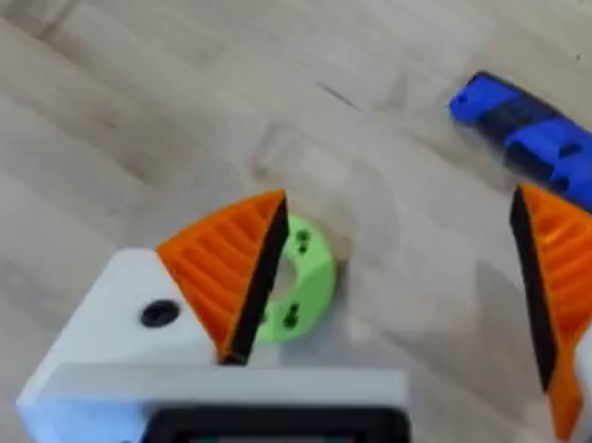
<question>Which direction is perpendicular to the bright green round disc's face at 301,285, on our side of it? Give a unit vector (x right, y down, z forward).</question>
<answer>(-0.08, -0.17, -0.98)</answer>
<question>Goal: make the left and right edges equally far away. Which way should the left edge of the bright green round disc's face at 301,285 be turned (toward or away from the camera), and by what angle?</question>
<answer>turn it 4 deg toward the camera</answer>
